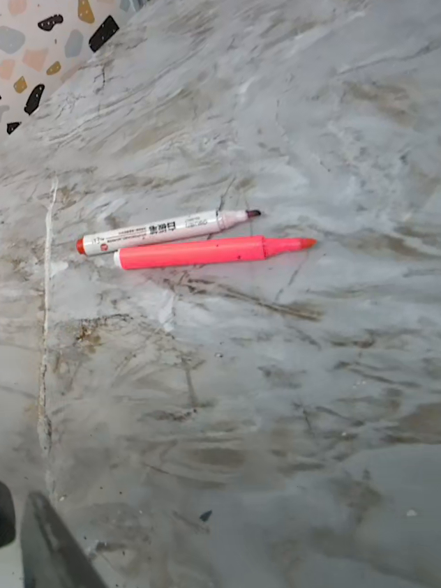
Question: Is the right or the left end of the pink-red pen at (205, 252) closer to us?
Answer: right

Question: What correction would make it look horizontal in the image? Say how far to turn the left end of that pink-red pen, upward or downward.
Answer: turn it 5 degrees up

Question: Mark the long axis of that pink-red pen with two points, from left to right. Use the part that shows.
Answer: (114, 260) and (316, 242)

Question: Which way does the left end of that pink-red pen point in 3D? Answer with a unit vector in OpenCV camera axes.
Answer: (-0.99, 0.06, 0.16)

